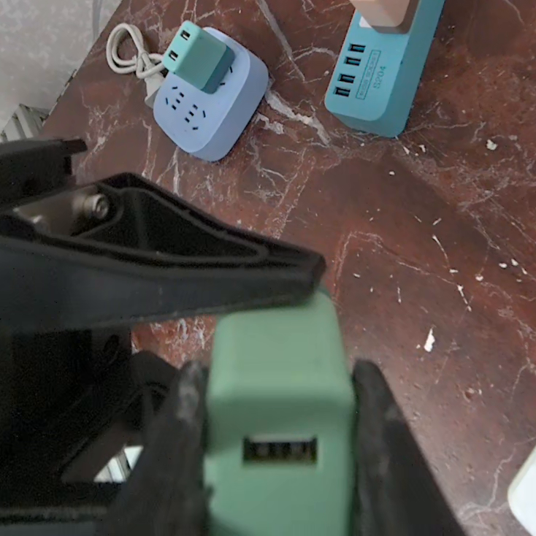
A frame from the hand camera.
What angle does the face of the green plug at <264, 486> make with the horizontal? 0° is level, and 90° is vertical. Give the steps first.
Normal (right, down, forward): (0.00, 0.30, -0.96)
Up: (-0.59, -0.13, -0.80)
Result: 44 deg
